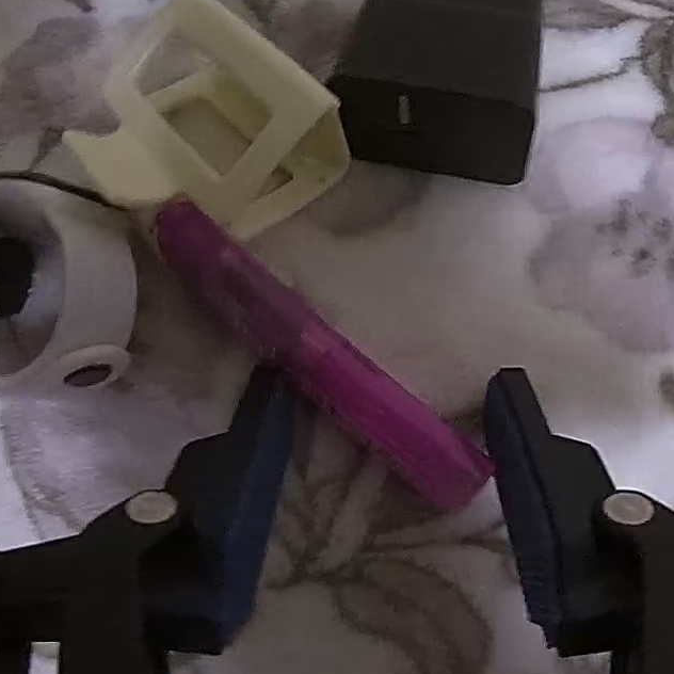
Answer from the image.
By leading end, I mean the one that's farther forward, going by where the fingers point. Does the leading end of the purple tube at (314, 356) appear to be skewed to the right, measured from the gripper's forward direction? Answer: no
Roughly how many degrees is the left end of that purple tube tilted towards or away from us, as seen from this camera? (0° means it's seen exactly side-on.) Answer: away from us by 11 degrees
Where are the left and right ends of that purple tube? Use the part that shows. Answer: (159, 211) and (476, 493)
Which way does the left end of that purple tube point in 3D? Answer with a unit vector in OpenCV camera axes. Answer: (-0.74, -0.65, 0.17)
